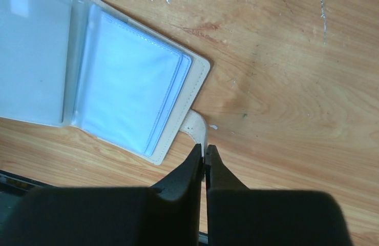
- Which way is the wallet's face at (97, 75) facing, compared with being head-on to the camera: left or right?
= left
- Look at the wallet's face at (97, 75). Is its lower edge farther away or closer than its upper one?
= farther away
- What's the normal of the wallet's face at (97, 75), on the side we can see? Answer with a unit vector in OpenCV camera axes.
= x=-0.18, y=0.49, z=-0.85
